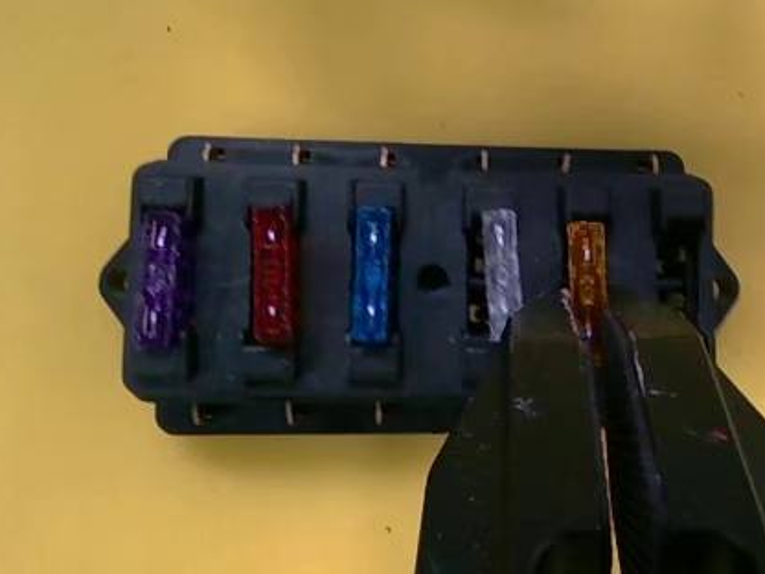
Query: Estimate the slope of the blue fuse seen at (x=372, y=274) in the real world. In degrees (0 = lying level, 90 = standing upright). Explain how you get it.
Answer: Ends: upper (x=374, y=206); lower (x=370, y=343)
Axis, lower to upper (right, down, forward): [0.02, -0.99, 0.10]
Up: [-0.08, -0.05, -1.00]
Result: 3 degrees.
